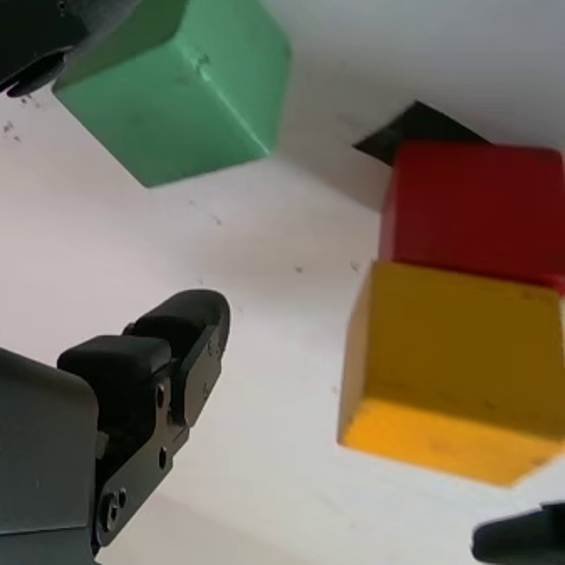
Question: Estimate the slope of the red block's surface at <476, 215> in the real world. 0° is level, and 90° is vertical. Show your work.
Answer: Normal (right, down, forward): (0.04, -0.50, -0.87)
Up: (-0.16, 0.84, -0.52)
Result: 89°

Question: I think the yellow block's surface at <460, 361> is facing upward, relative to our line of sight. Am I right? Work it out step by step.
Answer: Normal (right, down, forward): (0.09, -0.48, -0.87)
Result: yes

